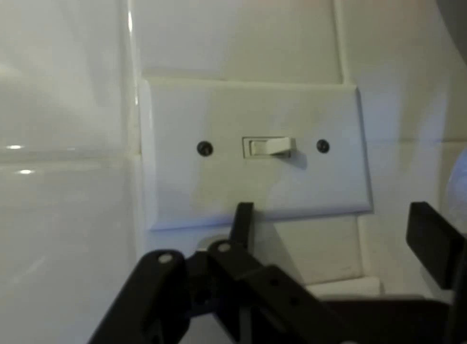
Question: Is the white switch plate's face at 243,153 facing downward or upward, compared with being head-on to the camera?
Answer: up

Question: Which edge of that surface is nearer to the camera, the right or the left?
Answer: left

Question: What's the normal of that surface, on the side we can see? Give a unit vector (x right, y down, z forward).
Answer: x=0.24, y=-0.12, z=-0.96

